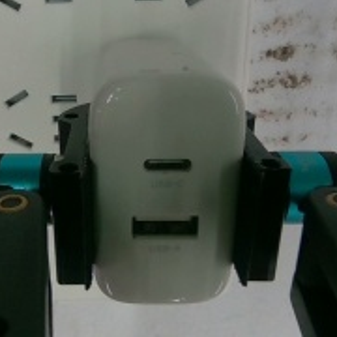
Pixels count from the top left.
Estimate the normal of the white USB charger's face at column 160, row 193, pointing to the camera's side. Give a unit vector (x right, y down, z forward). [0.14, 0.40, -0.91]
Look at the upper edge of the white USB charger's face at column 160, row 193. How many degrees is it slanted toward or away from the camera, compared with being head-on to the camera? 27 degrees toward the camera
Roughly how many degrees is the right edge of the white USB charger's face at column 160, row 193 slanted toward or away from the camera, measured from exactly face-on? 7 degrees away from the camera
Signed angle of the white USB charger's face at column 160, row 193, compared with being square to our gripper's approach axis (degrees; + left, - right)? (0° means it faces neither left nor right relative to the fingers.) 0
